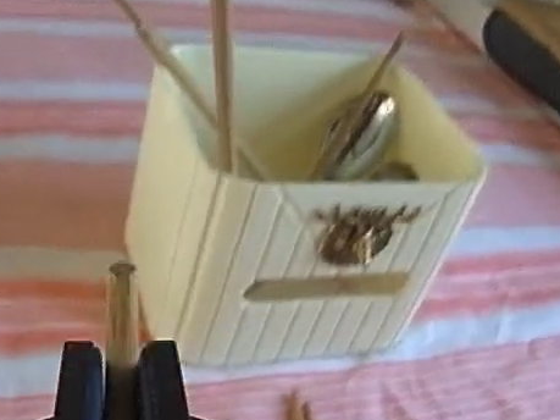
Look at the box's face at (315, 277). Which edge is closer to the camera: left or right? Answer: Left
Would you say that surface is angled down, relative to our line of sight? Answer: Yes
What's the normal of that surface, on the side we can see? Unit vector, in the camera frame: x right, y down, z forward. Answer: x=0.31, y=0.65, z=-0.69
